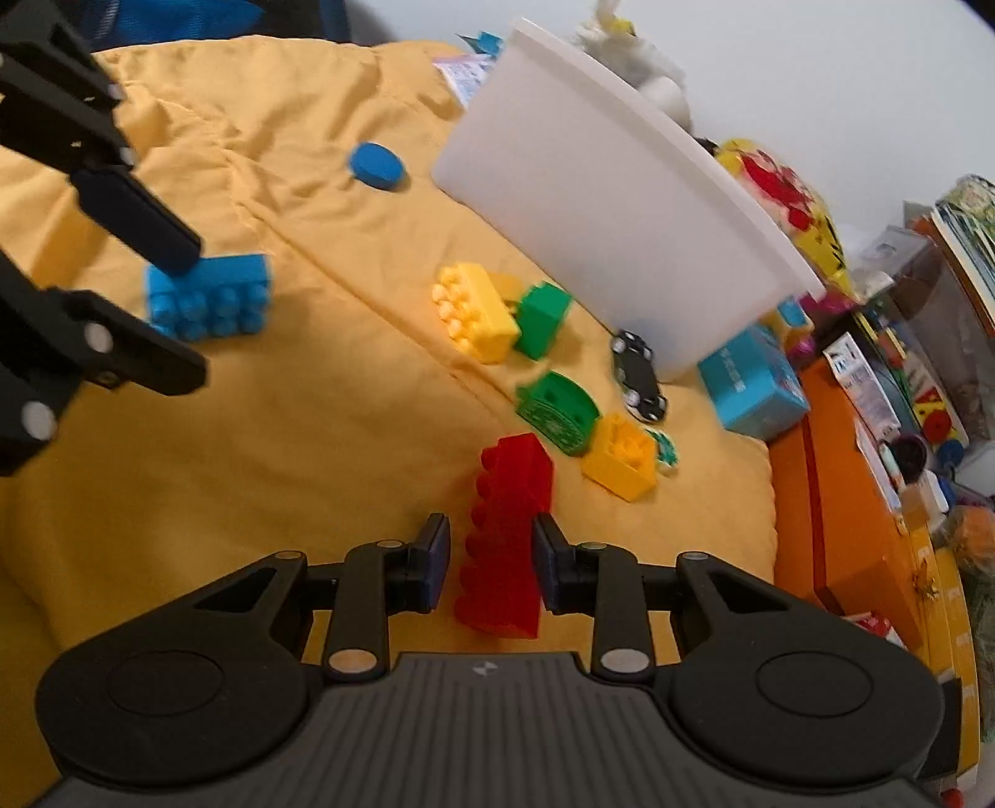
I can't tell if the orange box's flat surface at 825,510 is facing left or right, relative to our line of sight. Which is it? left
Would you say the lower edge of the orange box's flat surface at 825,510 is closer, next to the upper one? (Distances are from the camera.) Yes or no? yes
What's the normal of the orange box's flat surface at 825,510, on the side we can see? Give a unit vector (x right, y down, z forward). [-0.67, -0.73, -0.10]
